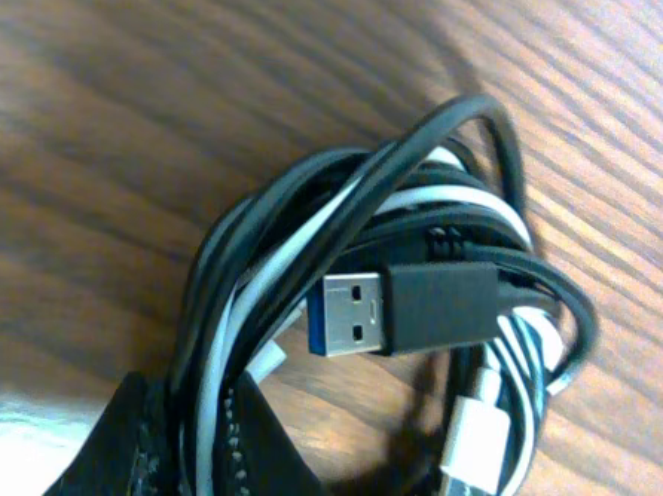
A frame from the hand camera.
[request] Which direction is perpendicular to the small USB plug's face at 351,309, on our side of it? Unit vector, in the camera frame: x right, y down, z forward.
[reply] [0.48, 0.04, -0.88]
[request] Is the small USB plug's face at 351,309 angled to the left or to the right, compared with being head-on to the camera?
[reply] To the right.
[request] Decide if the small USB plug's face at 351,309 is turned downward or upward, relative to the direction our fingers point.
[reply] Upward.
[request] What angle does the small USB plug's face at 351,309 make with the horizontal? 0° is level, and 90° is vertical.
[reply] 13 deg.
